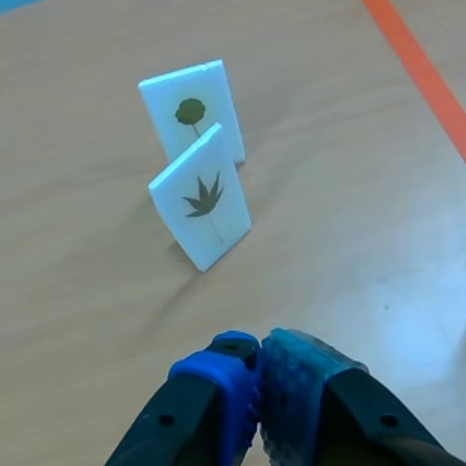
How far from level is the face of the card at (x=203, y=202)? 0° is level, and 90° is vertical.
85°
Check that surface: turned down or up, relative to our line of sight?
down
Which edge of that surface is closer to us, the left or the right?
left
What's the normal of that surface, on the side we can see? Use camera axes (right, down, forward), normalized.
x=0.69, y=0.44, z=-0.58
